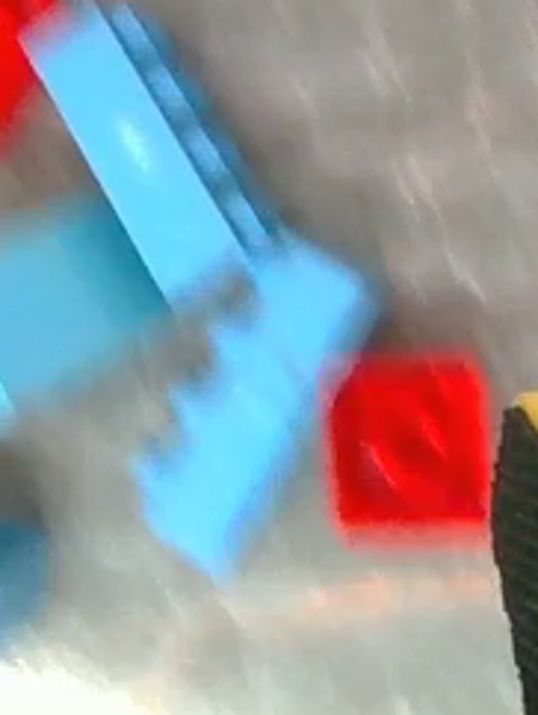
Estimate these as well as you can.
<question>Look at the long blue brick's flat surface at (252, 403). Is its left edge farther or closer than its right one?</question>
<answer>Farther</answer>
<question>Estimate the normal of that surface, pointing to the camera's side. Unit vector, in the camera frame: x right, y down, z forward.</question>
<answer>x=-0.20, y=0.10, z=-0.98</answer>
